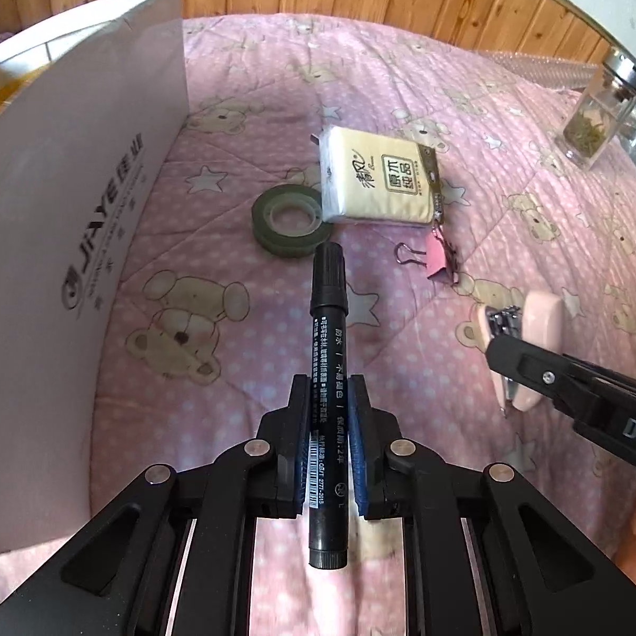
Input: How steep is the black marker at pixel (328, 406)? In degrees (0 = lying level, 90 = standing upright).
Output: 3 degrees
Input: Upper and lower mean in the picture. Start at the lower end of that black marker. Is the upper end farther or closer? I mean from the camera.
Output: farther
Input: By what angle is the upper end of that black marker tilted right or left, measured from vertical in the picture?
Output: 0 degrees
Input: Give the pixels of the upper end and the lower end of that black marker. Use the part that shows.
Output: (328, 241) and (327, 568)
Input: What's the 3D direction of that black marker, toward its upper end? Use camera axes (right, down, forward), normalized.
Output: (0.02, -0.90, 0.43)
